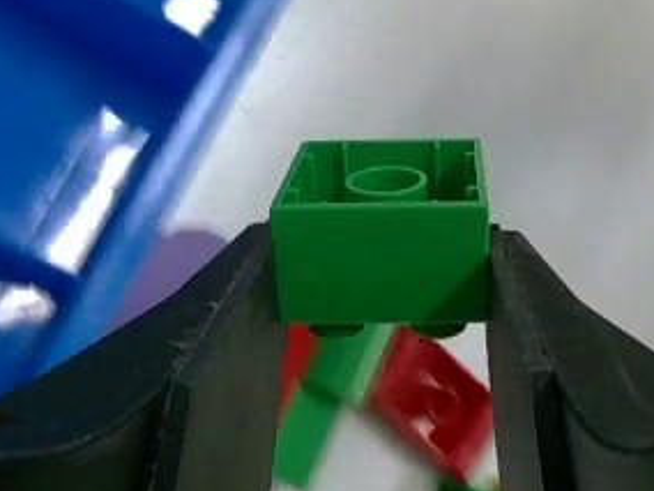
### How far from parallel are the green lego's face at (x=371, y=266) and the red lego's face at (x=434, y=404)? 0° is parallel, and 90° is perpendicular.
32 degrees

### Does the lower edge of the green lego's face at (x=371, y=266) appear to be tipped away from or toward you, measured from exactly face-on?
away from me

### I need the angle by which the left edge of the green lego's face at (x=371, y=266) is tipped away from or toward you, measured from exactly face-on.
6 degrees away from me

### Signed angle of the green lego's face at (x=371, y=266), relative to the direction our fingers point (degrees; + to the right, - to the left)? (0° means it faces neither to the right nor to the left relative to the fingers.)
-3

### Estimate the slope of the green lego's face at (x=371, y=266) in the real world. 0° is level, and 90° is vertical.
36 degrees

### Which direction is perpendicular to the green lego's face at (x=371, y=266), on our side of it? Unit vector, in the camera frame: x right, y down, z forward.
x=-0.14, y=0.29, z=-0.95

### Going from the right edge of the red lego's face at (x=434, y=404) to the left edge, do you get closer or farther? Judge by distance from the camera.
closer

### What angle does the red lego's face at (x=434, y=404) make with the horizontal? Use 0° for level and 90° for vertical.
5 degrees

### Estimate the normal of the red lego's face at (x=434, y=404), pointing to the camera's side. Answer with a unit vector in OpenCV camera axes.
x=0.31, y=-0.03, z=-0.95

